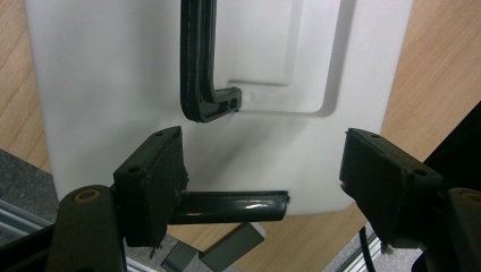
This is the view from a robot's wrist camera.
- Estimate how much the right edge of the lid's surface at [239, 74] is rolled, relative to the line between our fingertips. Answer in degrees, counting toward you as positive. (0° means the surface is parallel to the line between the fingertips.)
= -9
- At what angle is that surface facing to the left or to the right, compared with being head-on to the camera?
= 9° to the right
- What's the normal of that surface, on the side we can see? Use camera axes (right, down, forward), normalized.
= [0.16, 0.27, -0.95]
